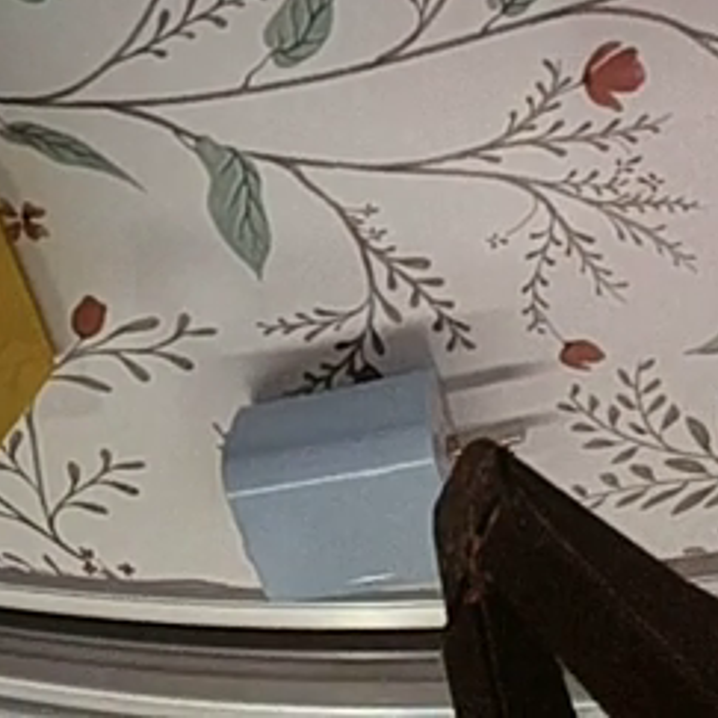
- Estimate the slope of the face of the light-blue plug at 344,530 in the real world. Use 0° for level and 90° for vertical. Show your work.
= Normal (right, down, forward): x=-0.03, y=0.59, z=-0.81
Up: x=-0.10, y=0.53, z=-0.84
Result: 6 deg.
